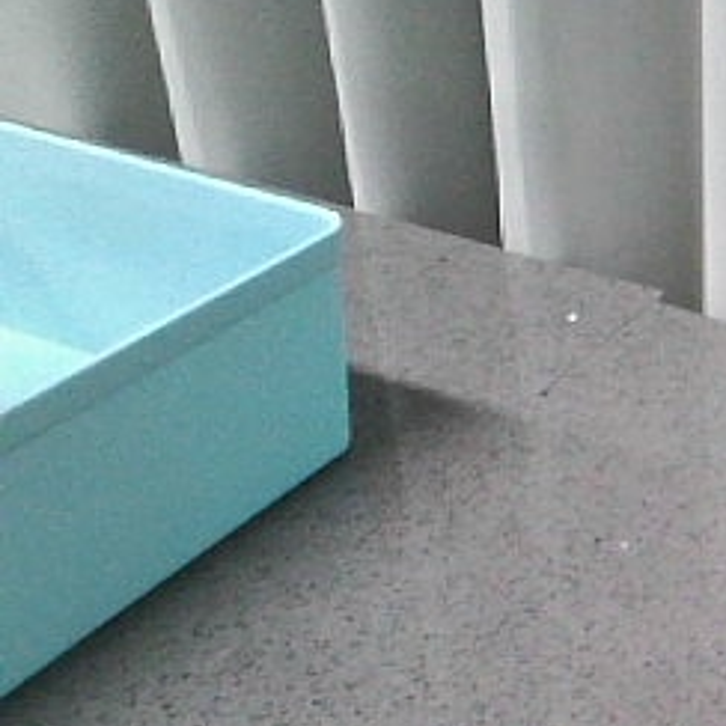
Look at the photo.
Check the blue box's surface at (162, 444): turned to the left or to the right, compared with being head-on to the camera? to the right
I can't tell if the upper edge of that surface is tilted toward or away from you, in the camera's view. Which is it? toward me
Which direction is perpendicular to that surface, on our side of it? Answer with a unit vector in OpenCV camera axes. x=0.79, y=0.31, z=-0.53
